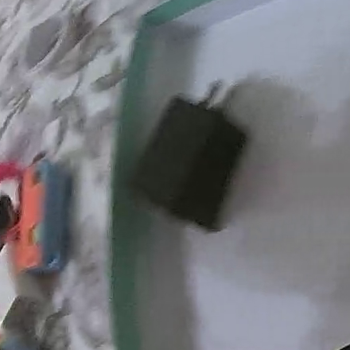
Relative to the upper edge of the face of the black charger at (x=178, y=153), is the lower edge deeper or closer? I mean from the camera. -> Closer
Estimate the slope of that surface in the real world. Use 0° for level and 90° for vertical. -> 4 degrees
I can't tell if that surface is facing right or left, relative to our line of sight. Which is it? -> Left
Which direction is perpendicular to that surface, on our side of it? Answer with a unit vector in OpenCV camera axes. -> (-0.65, -0.37, -0.67)
